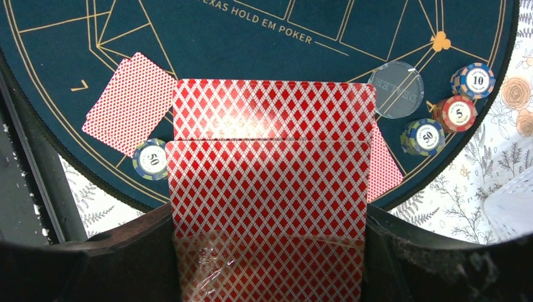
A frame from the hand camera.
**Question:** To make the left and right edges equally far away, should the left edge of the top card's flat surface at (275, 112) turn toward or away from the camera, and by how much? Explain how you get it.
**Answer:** Normal (right, down, forward): x=-0.07, y=0.08, z=-0.99
Result: turn it toward the camera by 2°

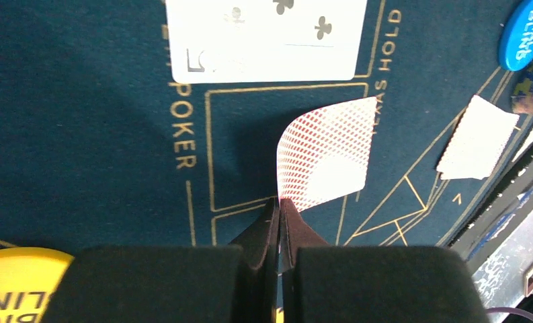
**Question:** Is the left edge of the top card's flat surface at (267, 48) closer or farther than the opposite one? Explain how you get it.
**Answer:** Normal (right, down, forward): x=0.43, y=0.41, z=-0.80
Result: closer

